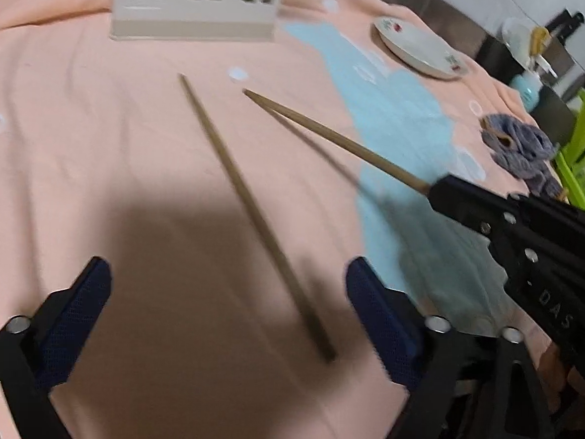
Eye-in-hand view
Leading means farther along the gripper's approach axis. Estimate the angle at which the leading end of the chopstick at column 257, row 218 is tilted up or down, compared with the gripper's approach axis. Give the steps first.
Ends: upper column 180, row 74; lower column 333, row 360
Axis, lower to upper (right, down, forward): (-0.48, -0.81, 0.33)
Fingers: (-0.21, -0.40, 0.89)
Result: 39 degrees up

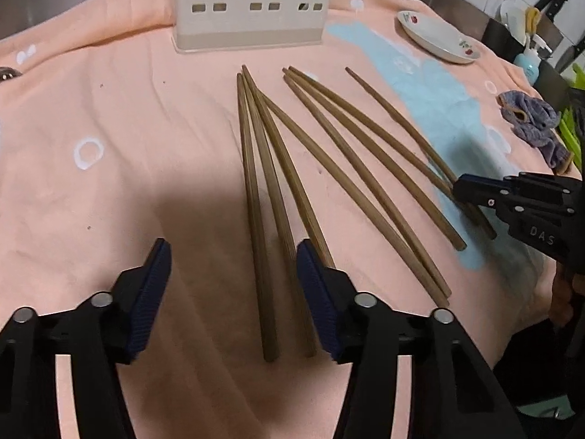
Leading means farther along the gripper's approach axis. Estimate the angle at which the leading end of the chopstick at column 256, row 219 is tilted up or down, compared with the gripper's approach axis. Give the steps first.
Ends: upper column 238, row 74; lower column 270, row 362
Axis, lower to upper (right, down, forward): (-0.17, -0.88, 0.45)
Fingers: (-0.21, -0.42, 0.89)
Result: 37 degrees up

